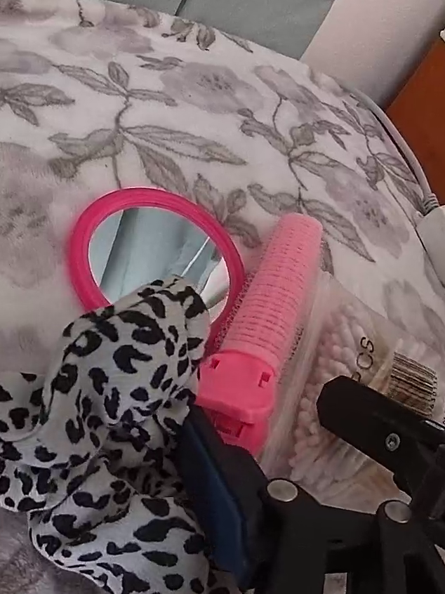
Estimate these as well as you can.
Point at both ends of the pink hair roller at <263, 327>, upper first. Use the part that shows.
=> <301, 214> and <215, 437>
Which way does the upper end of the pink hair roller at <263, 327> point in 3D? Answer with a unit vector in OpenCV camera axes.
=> (0.34, -0.66, 0.67)
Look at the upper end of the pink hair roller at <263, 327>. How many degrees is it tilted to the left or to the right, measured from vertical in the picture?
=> 21 deg right
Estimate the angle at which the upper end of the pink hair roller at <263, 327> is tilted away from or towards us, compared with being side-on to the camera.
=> 44 deg away
